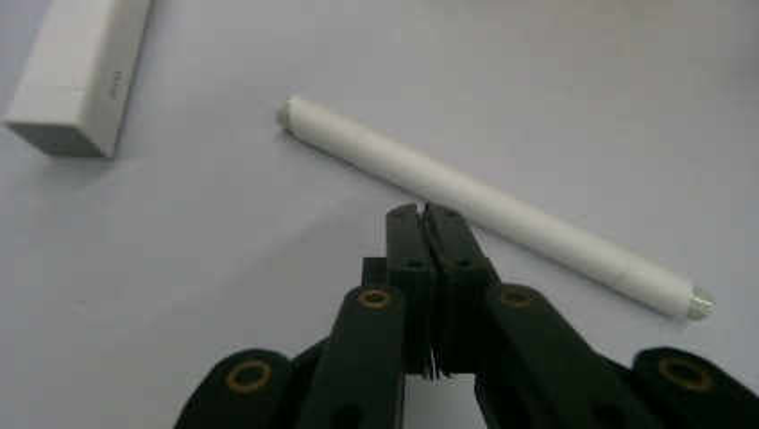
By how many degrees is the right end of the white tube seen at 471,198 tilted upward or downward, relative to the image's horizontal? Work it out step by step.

Ends: right 709,312; left 280,106
Result: 26 degrees down

